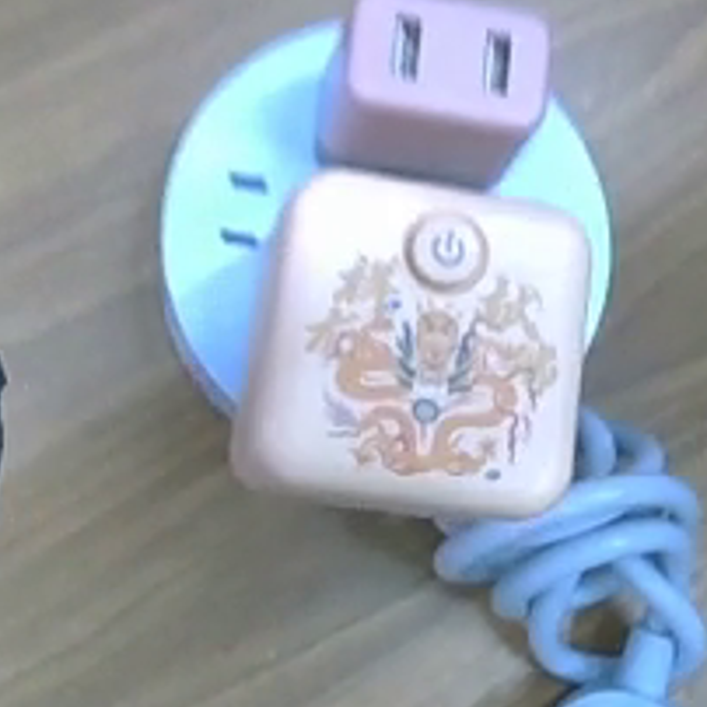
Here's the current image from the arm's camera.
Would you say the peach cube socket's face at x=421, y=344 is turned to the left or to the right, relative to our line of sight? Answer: Right
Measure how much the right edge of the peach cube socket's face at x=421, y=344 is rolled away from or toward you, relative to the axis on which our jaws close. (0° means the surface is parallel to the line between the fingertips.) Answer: Away by 13 degrees
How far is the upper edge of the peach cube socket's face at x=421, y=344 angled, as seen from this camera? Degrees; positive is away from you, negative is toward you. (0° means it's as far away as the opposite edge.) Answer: 8
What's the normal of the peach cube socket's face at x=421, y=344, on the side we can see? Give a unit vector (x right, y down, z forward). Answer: [0.17, -0.13, -0.98]
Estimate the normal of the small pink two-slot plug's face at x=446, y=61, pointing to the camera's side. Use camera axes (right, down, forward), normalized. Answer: [0.14, -0.23, -0.96]
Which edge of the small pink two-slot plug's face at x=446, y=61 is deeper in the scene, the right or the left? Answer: Right
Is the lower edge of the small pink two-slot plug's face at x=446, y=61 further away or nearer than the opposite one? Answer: Nearer
